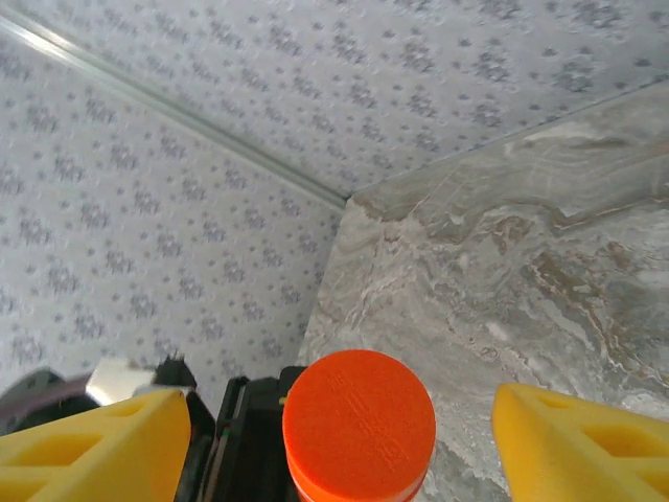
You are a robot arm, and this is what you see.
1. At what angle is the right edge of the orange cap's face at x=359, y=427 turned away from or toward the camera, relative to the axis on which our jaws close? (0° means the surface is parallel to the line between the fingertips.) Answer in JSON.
{"direction": "toward", "degrees": 1}
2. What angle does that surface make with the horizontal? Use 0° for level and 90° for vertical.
53°
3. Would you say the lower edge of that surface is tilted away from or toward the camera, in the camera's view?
toward
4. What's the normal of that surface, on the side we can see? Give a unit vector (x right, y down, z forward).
[-0.03, -0.58, -0.81]
